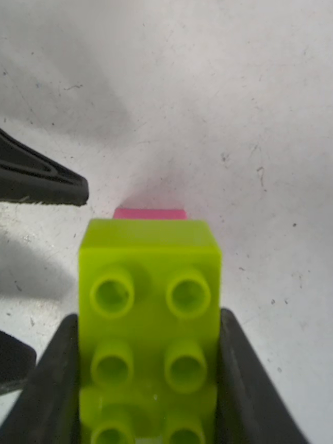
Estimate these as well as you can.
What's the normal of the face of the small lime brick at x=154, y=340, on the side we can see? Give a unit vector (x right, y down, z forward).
(0.08, 0.28, -0.96)
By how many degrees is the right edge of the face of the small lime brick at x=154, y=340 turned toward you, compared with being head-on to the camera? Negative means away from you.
-3
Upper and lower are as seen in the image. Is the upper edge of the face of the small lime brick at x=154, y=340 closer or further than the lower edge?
closer
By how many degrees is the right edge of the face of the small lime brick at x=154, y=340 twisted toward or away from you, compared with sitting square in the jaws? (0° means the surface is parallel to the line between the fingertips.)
2 deg away from me
